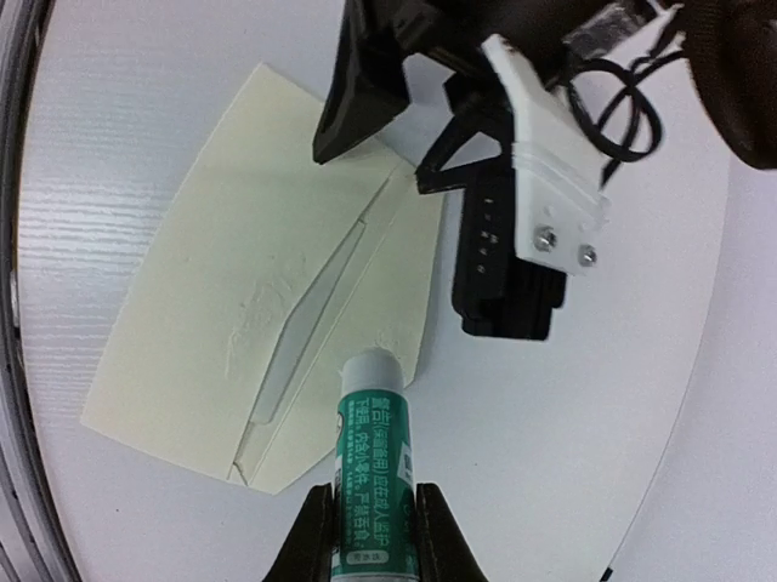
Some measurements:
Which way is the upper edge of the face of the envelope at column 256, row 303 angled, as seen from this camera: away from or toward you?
Toward me
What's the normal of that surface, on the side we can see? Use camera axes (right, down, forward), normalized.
x=0.41, y=0.22, z=-0.89
